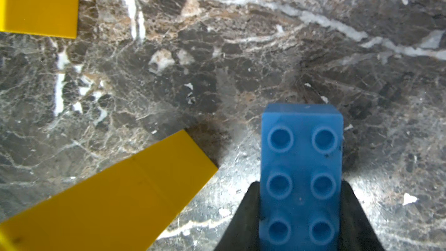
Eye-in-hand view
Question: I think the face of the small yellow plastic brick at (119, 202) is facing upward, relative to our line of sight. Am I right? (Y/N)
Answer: Y

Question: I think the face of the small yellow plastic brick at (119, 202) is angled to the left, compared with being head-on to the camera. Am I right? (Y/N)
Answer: N

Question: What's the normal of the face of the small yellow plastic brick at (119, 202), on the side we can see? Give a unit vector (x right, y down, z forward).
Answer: [0.62, -0.63, -0.47]

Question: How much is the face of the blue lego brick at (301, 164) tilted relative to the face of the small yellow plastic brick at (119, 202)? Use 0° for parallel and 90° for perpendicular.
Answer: 85 deg

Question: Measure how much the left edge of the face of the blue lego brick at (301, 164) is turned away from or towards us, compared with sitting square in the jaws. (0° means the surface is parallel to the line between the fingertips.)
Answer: Towards us by 1 deg

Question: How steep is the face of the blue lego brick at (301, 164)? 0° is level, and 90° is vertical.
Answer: 5 deg

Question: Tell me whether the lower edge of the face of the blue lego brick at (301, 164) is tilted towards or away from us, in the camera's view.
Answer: Away from us

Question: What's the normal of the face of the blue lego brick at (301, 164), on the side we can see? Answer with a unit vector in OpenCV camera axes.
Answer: [-0.32, 0.24, -0.92]

